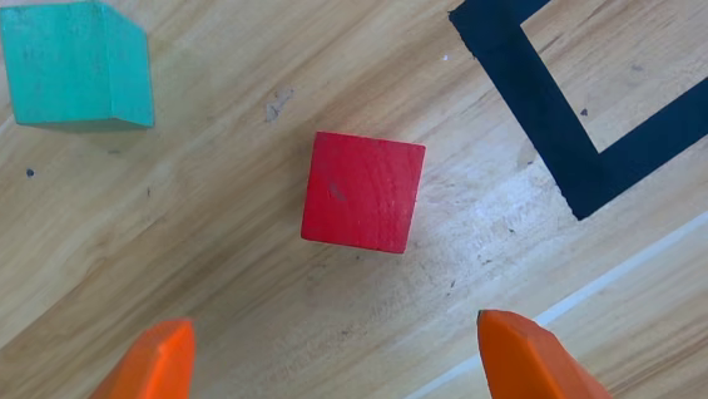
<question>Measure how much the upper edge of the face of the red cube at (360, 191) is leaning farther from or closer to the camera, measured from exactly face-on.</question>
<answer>1 degree closer</answer>
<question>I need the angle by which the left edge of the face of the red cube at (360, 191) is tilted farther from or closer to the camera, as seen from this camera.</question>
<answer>3 degrees closer</answer>
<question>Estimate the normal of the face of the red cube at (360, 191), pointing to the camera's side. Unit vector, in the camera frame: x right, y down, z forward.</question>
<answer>(0.04, 0.03, -1.00)</answer>
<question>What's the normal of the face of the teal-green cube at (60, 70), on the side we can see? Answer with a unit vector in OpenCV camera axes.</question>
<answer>(0.00, 0.05, -1.00)</answer>
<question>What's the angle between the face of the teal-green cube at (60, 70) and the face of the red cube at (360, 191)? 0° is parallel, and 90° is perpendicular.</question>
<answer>3 degrees</answer>
